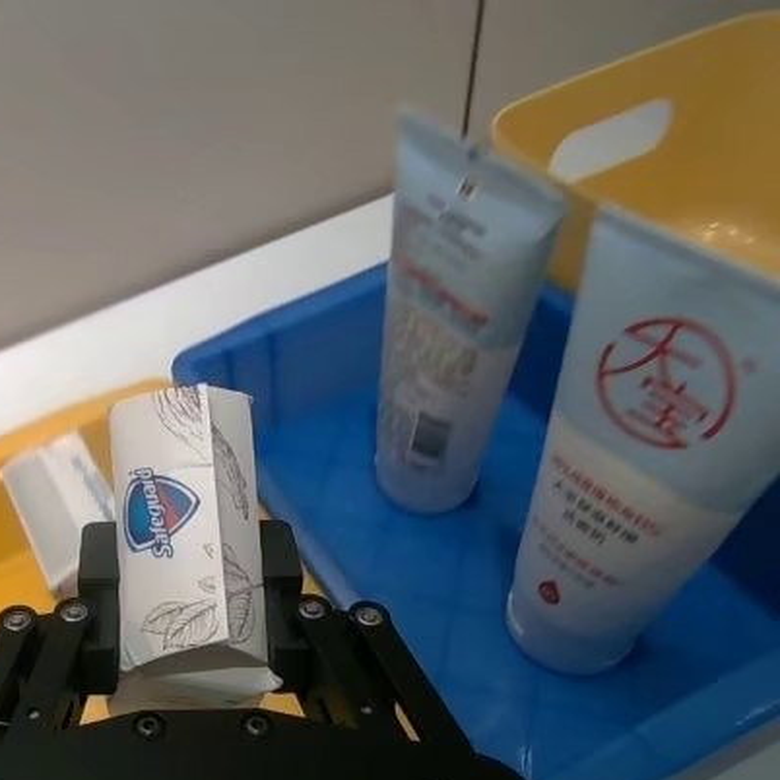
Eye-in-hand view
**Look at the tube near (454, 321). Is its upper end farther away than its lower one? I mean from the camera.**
no

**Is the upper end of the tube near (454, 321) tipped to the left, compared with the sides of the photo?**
no

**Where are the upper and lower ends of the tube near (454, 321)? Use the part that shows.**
(491, 111) and (420, 511)

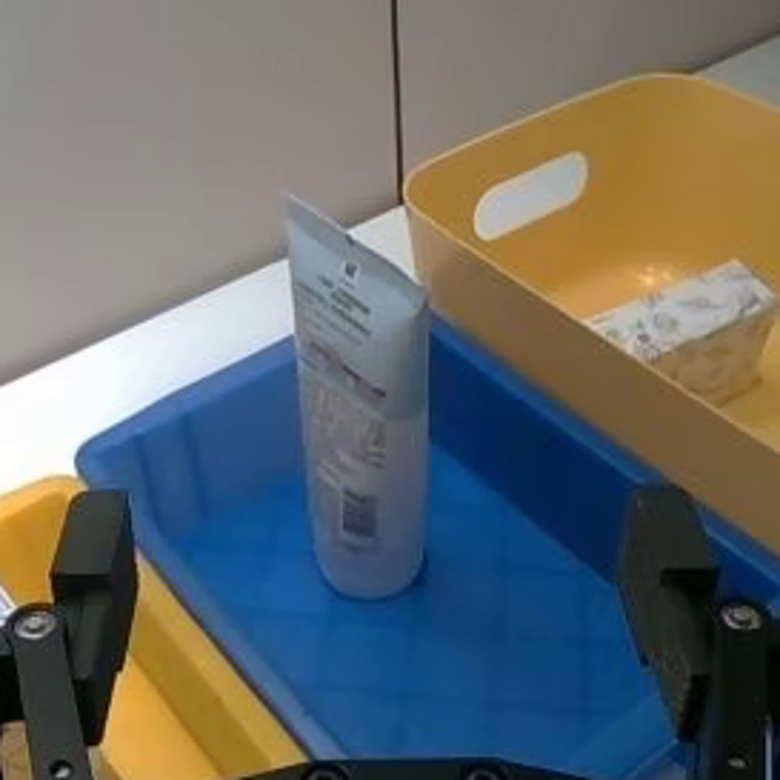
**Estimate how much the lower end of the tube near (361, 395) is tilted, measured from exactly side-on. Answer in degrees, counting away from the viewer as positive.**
45

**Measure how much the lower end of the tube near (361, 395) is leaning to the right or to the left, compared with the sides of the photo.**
5 degrees right

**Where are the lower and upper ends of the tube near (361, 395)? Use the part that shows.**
(378, 598) and (344, 192)

